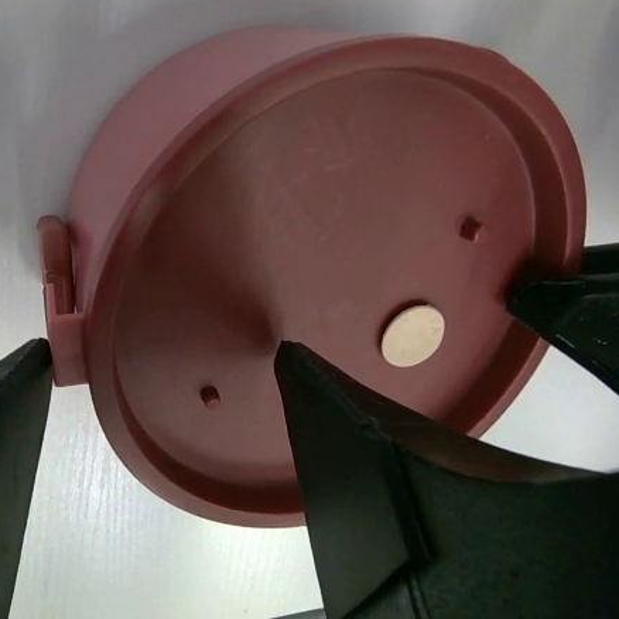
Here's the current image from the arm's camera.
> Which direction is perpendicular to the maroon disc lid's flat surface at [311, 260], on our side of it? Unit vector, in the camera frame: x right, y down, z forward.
(0.45, 0.45, -0.77)
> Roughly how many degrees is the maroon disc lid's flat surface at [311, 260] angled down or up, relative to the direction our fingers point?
Up by 25°
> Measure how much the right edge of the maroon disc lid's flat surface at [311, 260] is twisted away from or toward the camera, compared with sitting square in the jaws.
Away from the camera by 15°
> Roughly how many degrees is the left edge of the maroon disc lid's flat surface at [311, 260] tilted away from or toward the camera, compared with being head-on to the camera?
Toward the camera by 29°
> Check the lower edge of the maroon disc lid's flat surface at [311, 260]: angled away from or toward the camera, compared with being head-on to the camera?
Away from the camera
